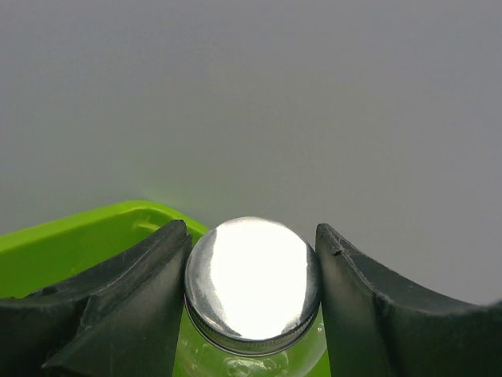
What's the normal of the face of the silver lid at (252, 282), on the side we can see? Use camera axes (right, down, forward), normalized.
x=0.04, y=-0.67, z=-0.75

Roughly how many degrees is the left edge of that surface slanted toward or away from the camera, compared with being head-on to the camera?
toward the camera by 2 degrees

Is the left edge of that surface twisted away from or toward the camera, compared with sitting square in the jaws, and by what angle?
toward the camera by 4 degrees

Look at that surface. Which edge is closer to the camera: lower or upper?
the lower edge

